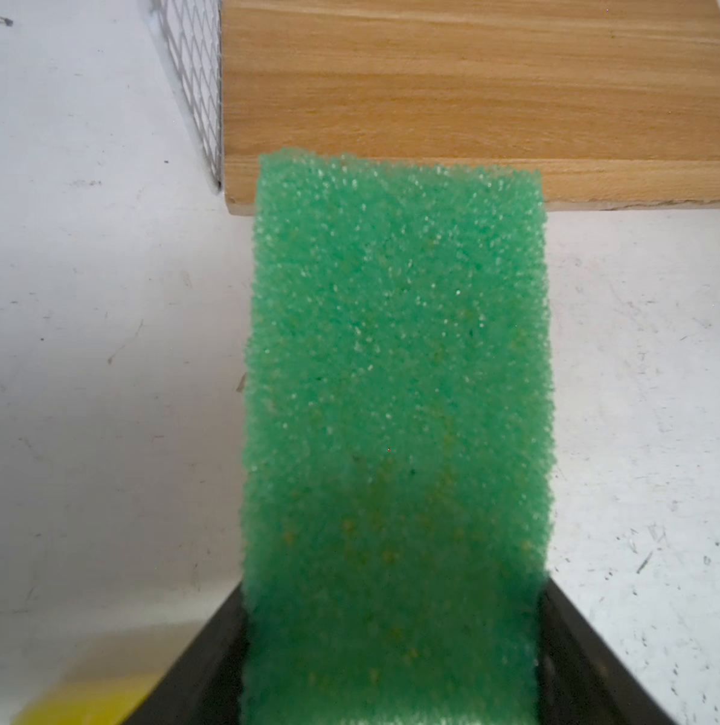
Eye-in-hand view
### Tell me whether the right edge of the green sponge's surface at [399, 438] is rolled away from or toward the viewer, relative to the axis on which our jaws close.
Away.

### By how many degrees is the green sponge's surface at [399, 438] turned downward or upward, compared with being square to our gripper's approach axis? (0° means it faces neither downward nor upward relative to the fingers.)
36° up.

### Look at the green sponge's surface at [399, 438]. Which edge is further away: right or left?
Right.

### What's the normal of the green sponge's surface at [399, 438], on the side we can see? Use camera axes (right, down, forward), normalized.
[0.07, -0.15, -0.99]

